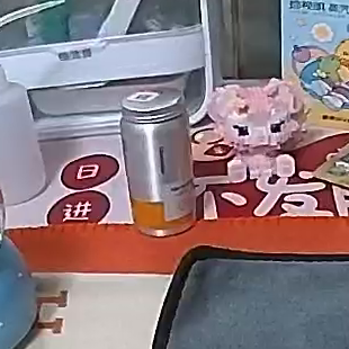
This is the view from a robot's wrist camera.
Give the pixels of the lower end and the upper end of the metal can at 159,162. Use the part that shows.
169,236 and 149,89
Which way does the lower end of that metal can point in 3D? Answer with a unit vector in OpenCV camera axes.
(0.12, 0.90, 0.41)
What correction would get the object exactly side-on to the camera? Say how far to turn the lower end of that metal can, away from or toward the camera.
Turn it toward the camera by 23 degrees.
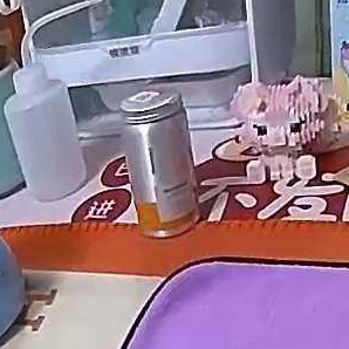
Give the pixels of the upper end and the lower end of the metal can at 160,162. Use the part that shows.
150,88 and 171,236
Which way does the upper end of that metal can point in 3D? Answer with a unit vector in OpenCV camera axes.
(-0.16, -0.92, -0.36)
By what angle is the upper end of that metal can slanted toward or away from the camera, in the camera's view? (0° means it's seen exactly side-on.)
Toward the camera by 20 degrees.
